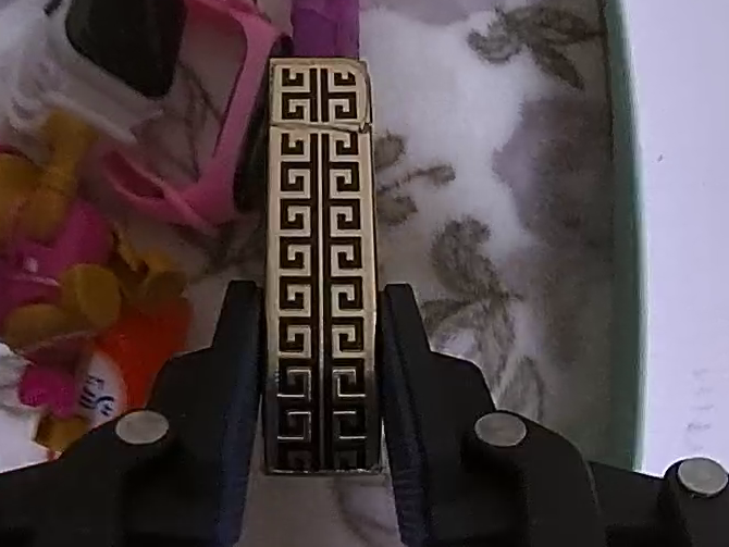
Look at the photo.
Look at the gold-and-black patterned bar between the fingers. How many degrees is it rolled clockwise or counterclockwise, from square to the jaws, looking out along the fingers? 0°
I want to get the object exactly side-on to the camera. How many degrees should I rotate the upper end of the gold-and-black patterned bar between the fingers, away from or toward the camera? turn it 17° toward the camera
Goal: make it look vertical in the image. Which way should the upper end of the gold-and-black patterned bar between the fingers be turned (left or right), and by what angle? 0°
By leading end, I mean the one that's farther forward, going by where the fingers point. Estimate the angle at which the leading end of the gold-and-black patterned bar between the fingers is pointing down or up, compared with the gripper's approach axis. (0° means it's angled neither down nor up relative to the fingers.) 48° up
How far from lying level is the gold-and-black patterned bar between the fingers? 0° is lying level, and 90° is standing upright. 5°
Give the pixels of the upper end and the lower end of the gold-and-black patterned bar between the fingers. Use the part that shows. (x=323, y=58) and (x=324, y=474)
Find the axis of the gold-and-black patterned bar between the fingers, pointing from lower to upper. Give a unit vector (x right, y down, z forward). x=-0.02, y=-0.97, z=0.25
